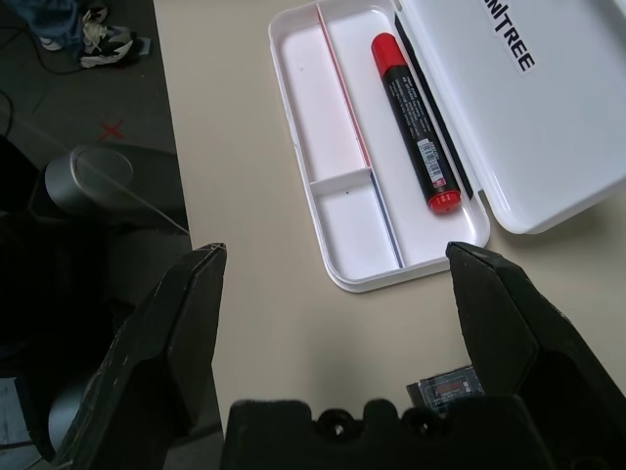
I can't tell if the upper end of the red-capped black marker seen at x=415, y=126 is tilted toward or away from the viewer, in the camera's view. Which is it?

Away from the viewer.

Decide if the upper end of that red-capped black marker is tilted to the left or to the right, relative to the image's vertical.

To the left.

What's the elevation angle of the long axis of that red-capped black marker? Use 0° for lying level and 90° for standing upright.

1 degree.

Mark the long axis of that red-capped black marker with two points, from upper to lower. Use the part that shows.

x=379, y=34 and x=448, y=212

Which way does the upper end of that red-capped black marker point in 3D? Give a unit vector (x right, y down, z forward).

x=-0.22, y=-0.91, z=0.35

